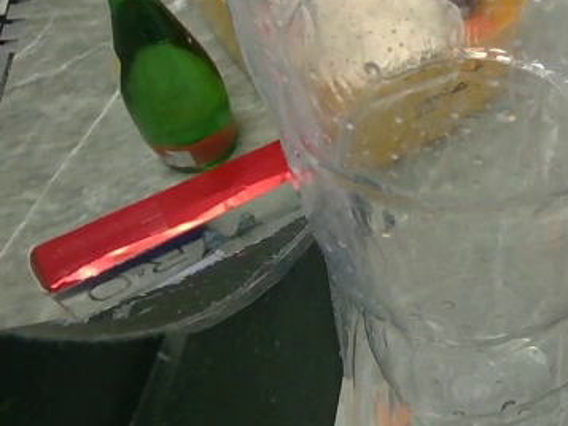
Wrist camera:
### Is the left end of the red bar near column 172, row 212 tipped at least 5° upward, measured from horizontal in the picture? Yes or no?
no

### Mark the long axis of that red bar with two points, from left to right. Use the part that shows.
column 36, row 277 and column 286, row 159

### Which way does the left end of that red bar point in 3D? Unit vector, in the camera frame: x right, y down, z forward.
x=-0.88, y=0.46, z=-0.13

